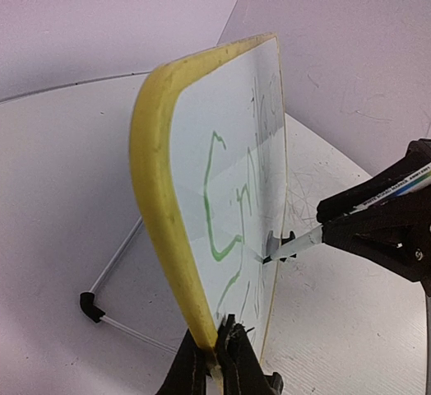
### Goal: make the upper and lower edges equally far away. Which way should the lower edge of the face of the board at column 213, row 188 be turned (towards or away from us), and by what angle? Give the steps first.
Normal (right, down, forward): [0.95, 0.02, -0.31]
Result: Turn it towards us by 2°.

